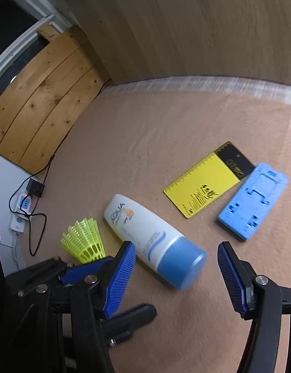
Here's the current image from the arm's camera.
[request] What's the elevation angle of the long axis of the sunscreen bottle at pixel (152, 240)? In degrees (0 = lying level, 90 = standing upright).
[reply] 0 degrees.
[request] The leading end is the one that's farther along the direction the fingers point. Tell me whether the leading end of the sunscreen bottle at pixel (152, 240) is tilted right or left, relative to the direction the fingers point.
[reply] Left.
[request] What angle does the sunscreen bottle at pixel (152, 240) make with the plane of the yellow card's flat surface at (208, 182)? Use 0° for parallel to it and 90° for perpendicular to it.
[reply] 0 degrees.
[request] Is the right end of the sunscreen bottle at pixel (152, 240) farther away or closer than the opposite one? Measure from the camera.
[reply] Closer.
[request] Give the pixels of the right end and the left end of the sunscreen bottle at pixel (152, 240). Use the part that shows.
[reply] (197, 278) and (110, 199)
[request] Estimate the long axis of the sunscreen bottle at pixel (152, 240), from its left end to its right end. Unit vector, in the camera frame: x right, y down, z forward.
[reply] x=0.60, y=0.42, z=-0.68
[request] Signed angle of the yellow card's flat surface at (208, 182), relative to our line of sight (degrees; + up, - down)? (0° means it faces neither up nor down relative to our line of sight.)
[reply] 26
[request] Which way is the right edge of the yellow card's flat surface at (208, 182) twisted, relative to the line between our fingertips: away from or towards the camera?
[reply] Towards the camera.
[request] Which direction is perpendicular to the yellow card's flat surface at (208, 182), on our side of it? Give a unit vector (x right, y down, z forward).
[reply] x=-0.55, y=-0.40, z=-0.74
